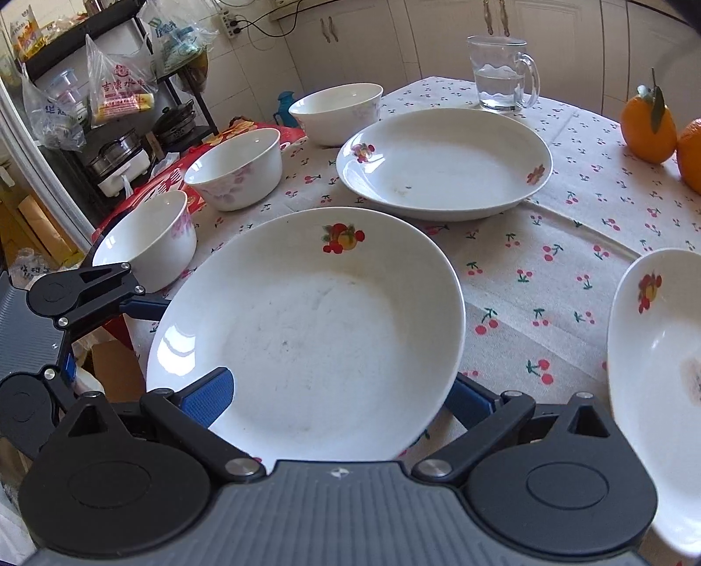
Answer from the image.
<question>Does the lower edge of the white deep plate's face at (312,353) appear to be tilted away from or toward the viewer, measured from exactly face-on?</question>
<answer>toward</answer>
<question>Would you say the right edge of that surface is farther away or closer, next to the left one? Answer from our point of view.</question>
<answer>closer</answer>
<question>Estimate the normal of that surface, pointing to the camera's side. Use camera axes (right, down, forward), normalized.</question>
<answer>[-0.23, -0.63, -0.74]</answer>
